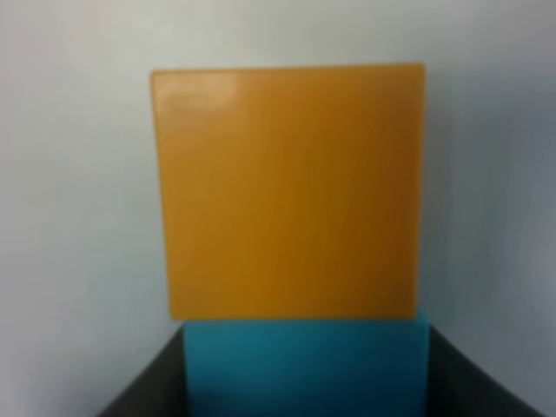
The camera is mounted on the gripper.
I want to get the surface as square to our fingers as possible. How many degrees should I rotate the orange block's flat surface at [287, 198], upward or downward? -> Turn it 8 degrees down.
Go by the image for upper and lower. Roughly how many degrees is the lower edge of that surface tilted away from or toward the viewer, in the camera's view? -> 14 degrees away.
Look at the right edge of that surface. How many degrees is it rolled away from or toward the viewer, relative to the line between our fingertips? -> 4 degrees toward.
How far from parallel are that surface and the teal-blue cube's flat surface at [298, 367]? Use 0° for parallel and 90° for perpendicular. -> 1 degree.
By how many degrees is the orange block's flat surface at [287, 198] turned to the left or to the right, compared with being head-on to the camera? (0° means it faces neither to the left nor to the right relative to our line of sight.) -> 1 degree left.
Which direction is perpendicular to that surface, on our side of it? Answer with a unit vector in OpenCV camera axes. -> (-0.04, 0.26, -0.97)
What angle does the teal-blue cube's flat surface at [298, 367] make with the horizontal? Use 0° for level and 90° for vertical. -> 3 degrees.
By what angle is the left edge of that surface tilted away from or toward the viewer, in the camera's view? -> 1 degree away.
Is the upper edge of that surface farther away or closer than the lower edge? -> Closer.
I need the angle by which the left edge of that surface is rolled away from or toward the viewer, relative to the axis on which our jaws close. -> 4 degrees away.
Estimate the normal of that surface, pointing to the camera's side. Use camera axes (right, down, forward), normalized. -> (-0.05, 0.24, -0.97)
